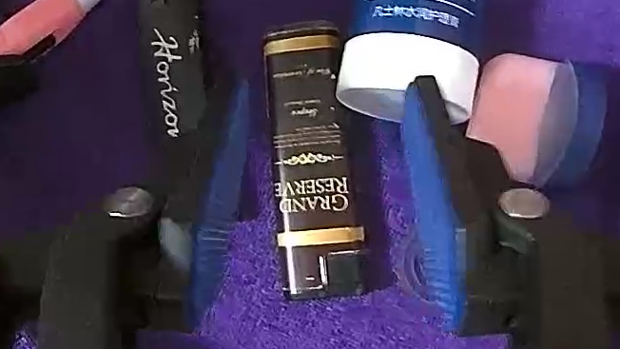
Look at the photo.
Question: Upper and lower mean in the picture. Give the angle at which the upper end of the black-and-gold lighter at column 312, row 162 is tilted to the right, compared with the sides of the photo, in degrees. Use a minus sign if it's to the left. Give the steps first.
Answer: Ends: upper column 298, row 24; lower column 327, row 299
Result: -6

